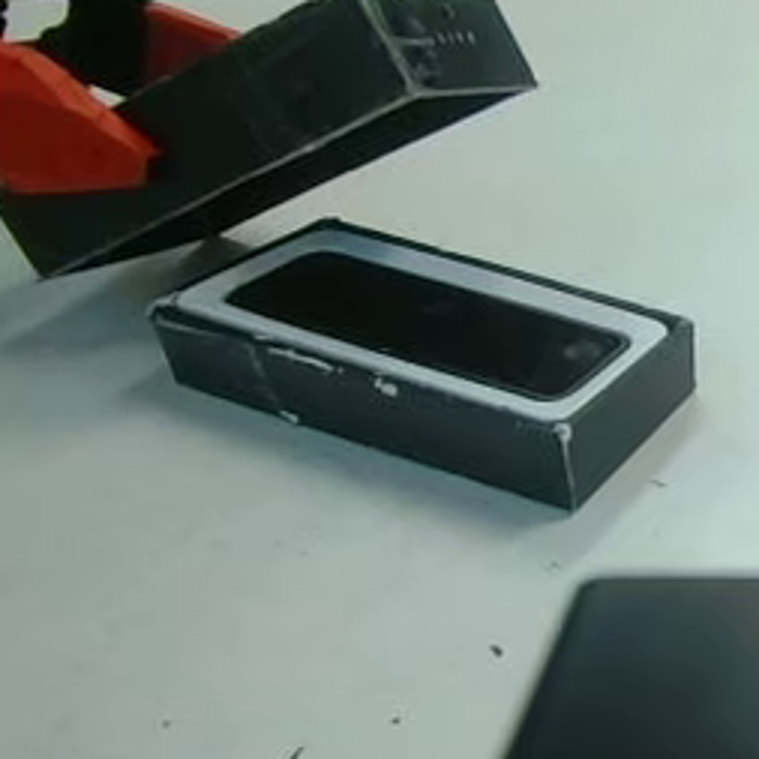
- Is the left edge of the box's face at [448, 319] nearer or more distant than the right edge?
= More distant
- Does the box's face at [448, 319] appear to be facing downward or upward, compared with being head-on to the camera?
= Up
